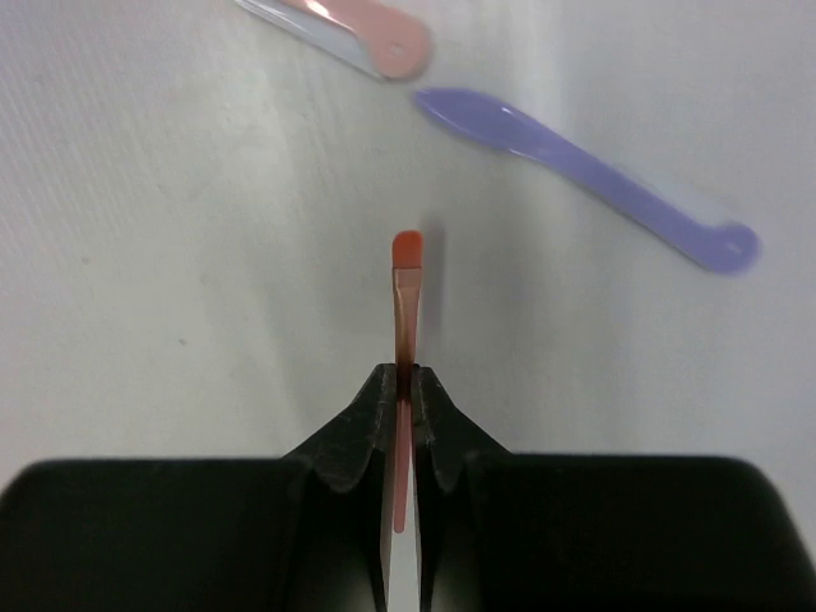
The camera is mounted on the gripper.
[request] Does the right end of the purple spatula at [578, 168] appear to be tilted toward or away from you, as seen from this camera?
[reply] Away from me
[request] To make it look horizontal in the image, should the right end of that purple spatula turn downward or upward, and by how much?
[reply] Turn it 29° upward
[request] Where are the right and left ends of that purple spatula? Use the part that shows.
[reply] [750, 265] and [422, 82]
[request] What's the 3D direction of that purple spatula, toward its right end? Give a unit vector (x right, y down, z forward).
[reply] [0.89, 0.43, 0.14]
